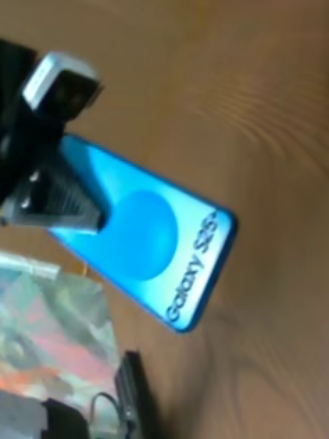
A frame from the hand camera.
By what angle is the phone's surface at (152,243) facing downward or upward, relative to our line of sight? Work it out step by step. Normal (right, down, forward): [-0.61, -0.06, -0.79]
Result: up by 1 degree
